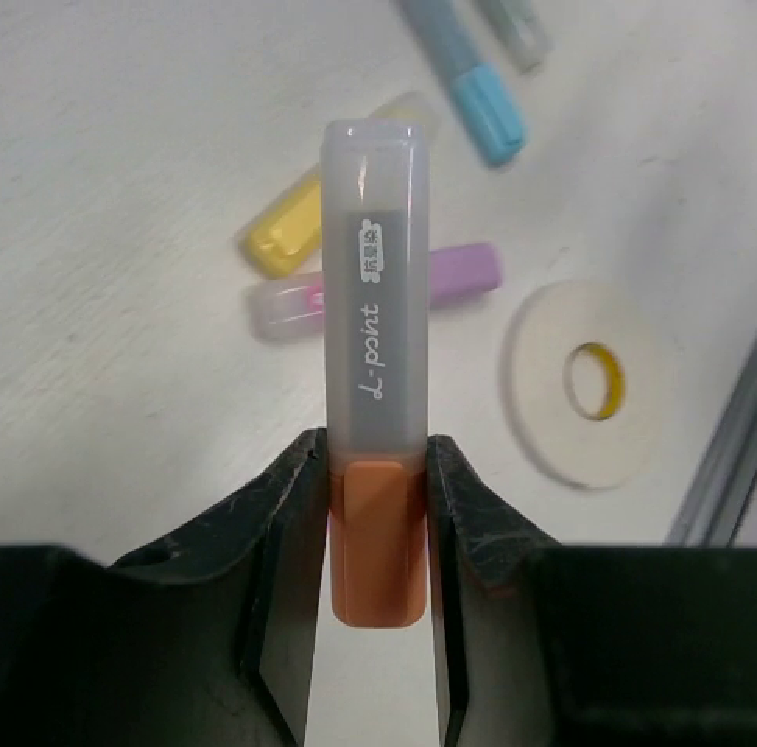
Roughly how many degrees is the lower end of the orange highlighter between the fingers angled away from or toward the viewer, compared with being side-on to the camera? 3° away
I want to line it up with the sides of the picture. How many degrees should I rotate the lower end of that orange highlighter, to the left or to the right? turn it 1° left
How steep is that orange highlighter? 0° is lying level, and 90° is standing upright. 10°
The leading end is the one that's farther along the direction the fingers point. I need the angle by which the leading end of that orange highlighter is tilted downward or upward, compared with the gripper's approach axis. 42° up
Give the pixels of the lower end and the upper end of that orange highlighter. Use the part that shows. (380, 627) and (372, 120)
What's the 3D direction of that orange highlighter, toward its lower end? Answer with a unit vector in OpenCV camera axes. x=0.02, y=1.00, z=0.04
